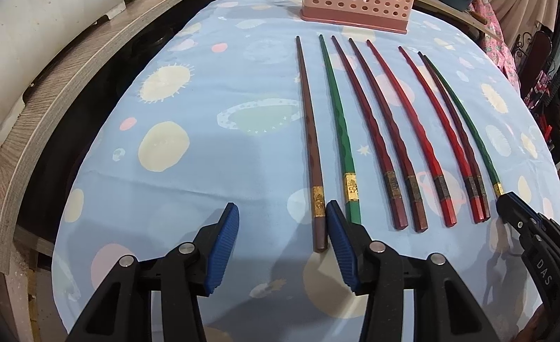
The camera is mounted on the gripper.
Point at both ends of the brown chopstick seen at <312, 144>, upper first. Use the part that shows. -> <297, 36> and <321, 252>
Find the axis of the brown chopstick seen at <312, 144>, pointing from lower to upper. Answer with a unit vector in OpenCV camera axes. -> x=0.00, y=-0.88, z=0.48
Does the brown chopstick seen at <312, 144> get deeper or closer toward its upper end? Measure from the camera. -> deeper
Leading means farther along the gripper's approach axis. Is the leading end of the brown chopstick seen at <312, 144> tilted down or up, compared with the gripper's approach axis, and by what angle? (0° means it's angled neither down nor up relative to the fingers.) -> 41° up
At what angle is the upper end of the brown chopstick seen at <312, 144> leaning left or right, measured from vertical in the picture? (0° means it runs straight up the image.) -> 6° left
